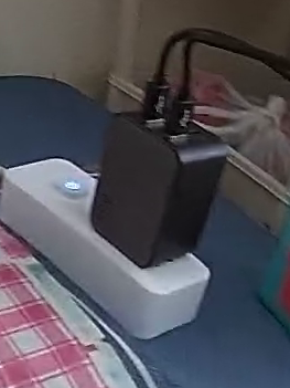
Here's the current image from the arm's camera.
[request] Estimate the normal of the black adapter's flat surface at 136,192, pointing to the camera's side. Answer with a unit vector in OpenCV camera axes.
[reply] x=-0.61, y=0.24, z=-0.75
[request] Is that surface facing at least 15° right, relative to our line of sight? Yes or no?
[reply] no
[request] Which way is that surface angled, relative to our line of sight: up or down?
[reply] down
